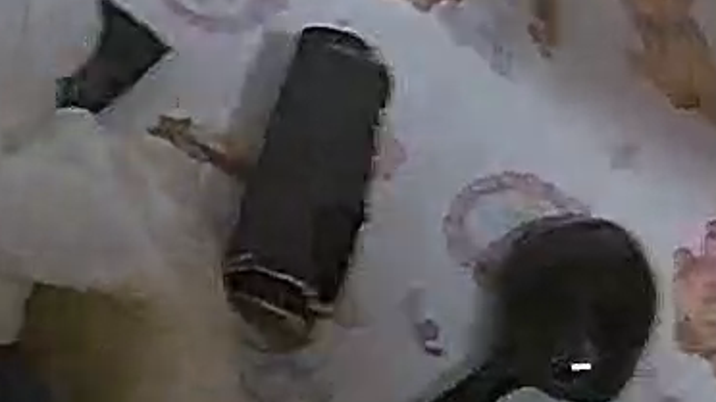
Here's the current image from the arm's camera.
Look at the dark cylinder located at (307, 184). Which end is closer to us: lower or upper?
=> lower
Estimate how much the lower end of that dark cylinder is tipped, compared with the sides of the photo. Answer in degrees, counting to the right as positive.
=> -14
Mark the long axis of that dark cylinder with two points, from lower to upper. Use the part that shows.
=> (266, 336) and (342, 29)
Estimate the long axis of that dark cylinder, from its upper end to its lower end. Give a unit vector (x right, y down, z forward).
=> (-0.17, 0.79, -0.59)
